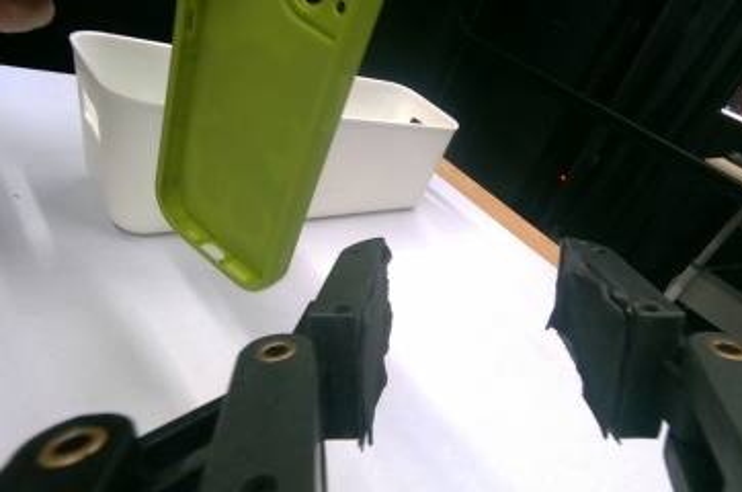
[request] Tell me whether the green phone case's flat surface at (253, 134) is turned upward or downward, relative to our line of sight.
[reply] Downward.
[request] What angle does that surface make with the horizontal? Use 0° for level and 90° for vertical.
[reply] 88°.
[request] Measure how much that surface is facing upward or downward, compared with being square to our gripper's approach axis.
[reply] 4° downward.
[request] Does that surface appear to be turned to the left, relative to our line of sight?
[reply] Yes.
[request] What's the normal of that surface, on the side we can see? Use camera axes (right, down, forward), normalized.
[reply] [-0.60, 0.33, -0.73]
